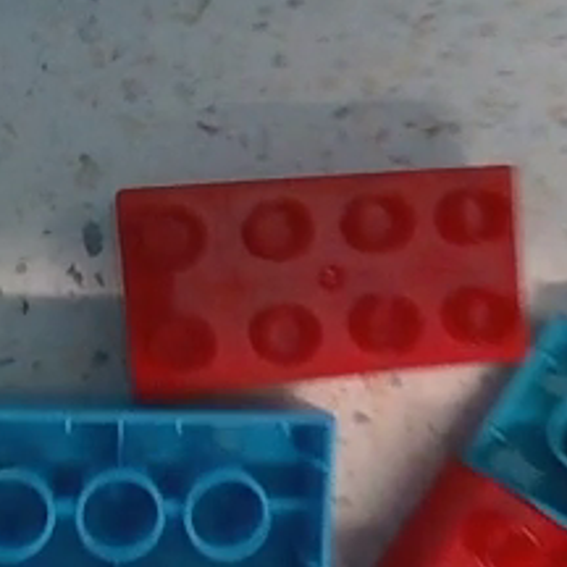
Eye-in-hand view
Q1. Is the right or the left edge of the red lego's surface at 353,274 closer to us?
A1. the left edge

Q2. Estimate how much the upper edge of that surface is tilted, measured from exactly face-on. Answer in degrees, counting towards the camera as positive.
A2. -1

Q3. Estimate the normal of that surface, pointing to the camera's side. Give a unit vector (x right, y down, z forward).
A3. [0.20, -0.01, -0.98]

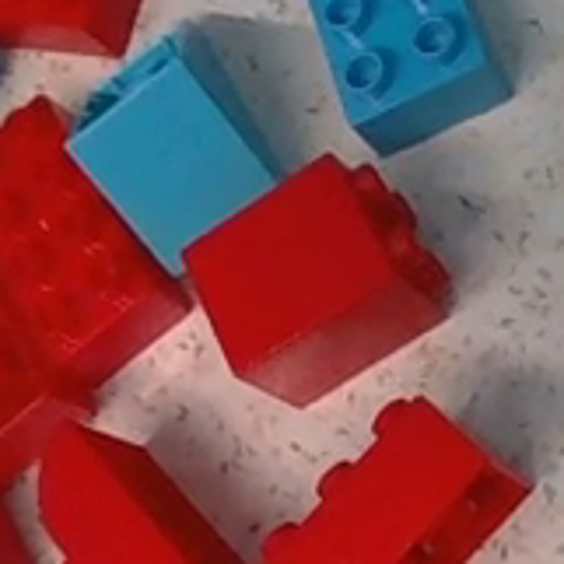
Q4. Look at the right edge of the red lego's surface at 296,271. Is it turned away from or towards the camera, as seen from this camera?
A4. towards the camera

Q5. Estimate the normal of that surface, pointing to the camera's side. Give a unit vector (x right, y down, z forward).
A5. [-0.41, -0.28, -0.87]

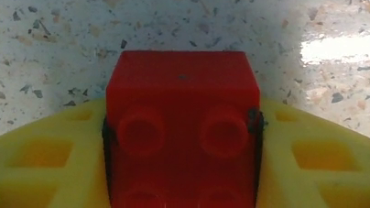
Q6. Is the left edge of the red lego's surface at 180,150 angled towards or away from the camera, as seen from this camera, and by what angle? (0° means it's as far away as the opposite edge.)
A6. 0 degrees

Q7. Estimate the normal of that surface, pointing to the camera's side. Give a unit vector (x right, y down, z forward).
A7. [0.01, 0.43, -0.90]

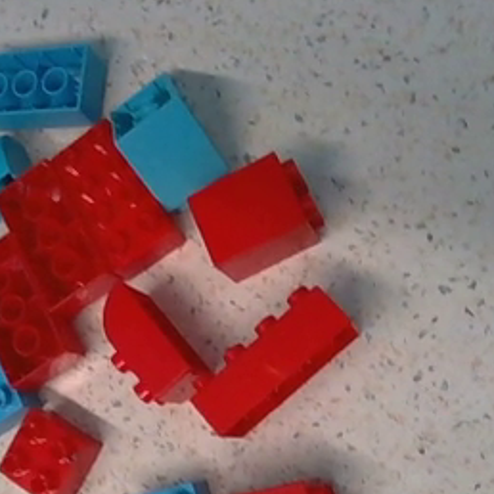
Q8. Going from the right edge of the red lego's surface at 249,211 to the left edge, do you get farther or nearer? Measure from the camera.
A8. farther

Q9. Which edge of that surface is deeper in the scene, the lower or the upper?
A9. the upper edge

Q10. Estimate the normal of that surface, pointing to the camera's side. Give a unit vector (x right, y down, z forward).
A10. [-0.23, -0.22, -0.95]

